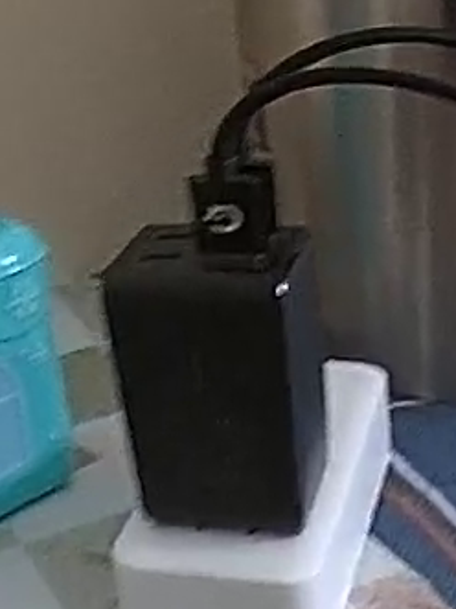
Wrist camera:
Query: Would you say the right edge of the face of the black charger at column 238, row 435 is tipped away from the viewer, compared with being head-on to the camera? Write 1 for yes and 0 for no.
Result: 0
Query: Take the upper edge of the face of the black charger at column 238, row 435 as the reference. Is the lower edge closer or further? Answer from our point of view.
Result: Further.
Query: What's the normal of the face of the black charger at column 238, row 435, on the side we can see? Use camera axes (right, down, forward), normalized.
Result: (-0.19, 0.40, -0.90)
